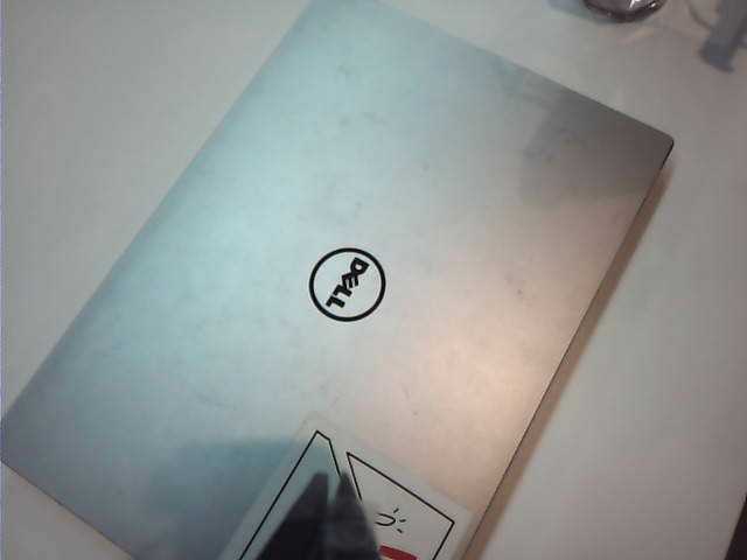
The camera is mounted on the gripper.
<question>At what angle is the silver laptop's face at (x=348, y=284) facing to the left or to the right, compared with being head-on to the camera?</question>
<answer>6° to the left</answer>
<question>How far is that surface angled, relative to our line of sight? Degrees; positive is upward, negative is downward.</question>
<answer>15</answer>
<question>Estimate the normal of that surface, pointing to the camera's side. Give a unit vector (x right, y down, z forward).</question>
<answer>x=-0.05, y=-0.26, z=-0.96</answer>
